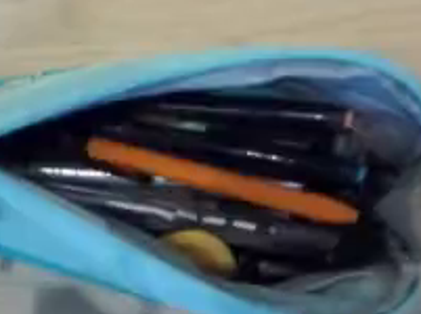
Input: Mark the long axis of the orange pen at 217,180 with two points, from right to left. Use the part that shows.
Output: 357,218 and 86,145
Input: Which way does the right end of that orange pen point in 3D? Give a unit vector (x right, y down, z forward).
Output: x=0.96, y=0.27, z=-0.07
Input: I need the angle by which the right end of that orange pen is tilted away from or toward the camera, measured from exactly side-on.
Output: Toward the camera by 3°
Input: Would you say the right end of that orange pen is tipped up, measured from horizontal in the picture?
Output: No
